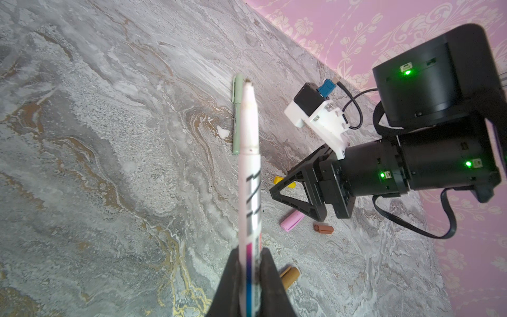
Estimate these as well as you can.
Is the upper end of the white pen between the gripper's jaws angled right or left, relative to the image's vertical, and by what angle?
0 deg.
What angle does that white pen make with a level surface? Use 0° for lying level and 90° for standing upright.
16 deg.
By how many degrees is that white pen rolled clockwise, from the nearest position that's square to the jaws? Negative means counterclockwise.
0
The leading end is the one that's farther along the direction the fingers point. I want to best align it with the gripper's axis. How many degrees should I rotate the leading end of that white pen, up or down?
Turn it 61 deg down.
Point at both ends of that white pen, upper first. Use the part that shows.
249,79 and 250,316
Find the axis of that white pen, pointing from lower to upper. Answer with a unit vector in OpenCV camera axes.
(-0.01, -1.00, 0.02)
